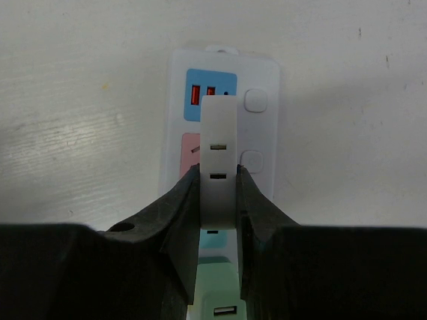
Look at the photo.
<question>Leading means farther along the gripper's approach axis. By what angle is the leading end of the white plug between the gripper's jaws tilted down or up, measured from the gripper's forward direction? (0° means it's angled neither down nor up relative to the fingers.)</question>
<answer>Up by 39°.</answer>
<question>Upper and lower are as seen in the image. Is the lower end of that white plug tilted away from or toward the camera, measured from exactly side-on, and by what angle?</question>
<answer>Away by 4°.</answer>
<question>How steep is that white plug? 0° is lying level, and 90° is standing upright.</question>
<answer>1°.</answer>
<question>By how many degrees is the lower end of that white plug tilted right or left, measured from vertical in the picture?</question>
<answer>0°.</answer>
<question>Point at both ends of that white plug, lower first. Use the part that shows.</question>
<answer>216,229 and 218,95</answer>
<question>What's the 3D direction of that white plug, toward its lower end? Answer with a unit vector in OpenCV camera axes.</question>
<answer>[-0.01, 1.00, 0.06]</answer>
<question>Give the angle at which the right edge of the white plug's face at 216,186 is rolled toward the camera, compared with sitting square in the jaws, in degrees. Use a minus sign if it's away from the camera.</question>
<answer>-8</answer>
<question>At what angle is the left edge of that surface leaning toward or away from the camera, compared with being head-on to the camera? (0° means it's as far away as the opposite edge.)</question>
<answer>Toward by 4°.</answer>
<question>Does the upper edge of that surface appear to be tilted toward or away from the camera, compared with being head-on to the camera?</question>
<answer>Toward.</answer>
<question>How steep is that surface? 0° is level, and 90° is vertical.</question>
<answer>7°.</answer>
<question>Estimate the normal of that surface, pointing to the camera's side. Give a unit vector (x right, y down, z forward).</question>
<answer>[0.06, 0.12, -0.99]</answer>
